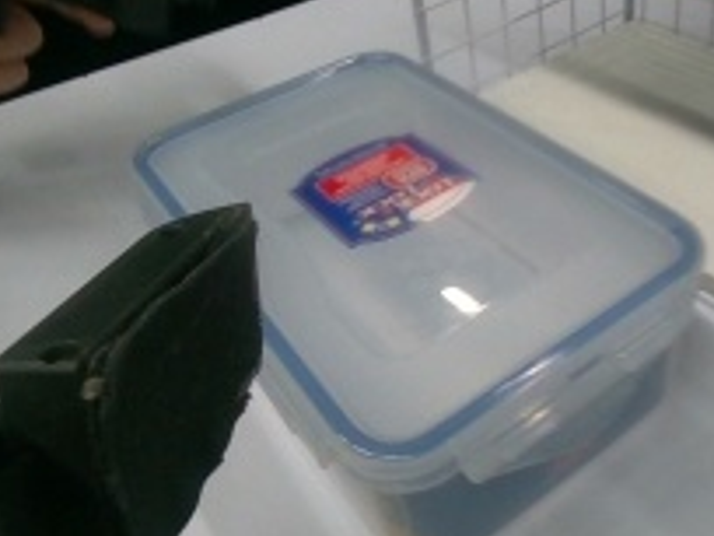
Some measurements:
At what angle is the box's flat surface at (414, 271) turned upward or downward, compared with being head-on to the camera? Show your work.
Normal (right, down, forward): x=-0.17, y=-0.72, z=-0.68
Result: 46° up
